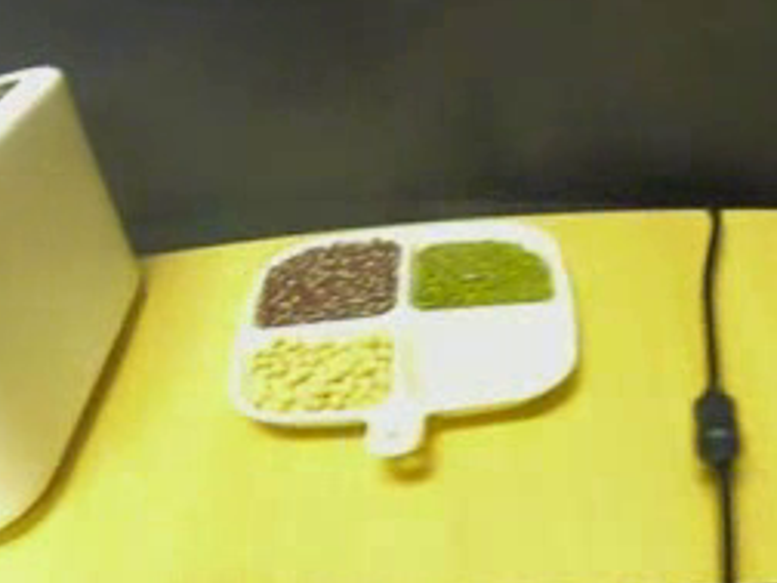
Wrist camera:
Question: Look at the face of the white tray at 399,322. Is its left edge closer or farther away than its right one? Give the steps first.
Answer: Normal (right, down, forward): (-0.14, -0.80, -0.59)
Result: Farther away.

